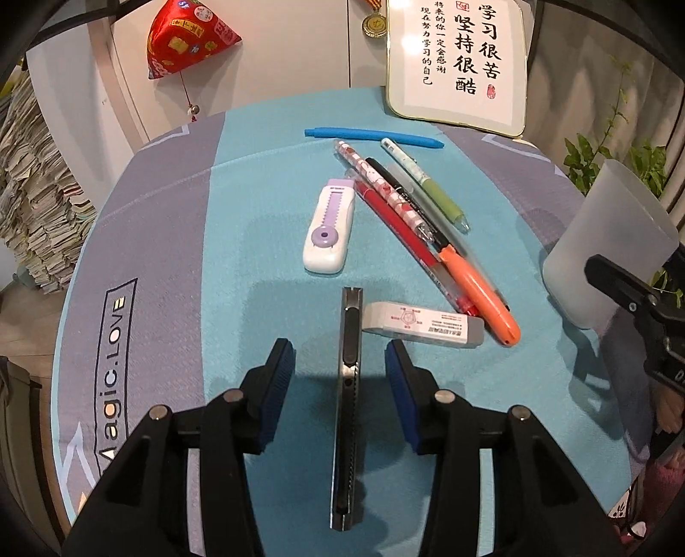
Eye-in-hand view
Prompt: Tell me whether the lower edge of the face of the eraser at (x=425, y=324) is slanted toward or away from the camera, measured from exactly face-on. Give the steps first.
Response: Normal (right, down, forward): (-0.06, -0.50, -0.87)
Result: Toward

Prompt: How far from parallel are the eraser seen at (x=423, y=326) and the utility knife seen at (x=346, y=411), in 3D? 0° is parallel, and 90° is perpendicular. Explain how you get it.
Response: Ends: right (x=484, y=337); left (x=362, y=313)
Axis, left to right (right, down, forward): (0.96, 0.20, -0.18)
Other ends: upper (x=352, y=287); lower (x=339, y=531)
Other axis, lower to upper: (0.05, -0.87, 0.50)
Result: 78°

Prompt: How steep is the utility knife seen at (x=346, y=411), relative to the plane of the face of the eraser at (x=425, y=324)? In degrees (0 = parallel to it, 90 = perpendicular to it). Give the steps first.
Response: Ends: lower (x=339, y=531); upper (x=352, y=287)
Axis, upper to lower (right, down, forward): (-0.05, 0.87, -0.50)
Other normal: (-0.06, -0.50, -0.87)
Result: 0°

